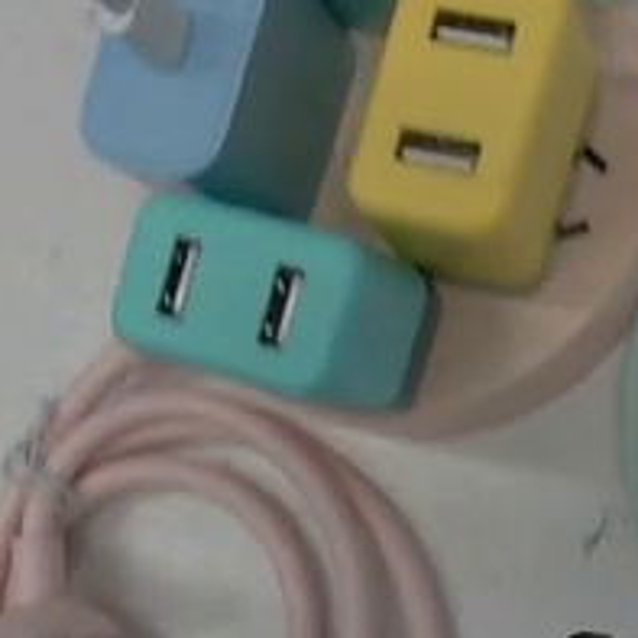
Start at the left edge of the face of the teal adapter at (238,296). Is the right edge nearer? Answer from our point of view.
Yes.
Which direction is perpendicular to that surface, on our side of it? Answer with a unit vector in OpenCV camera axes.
[-0.32, -0.10, -0.94]
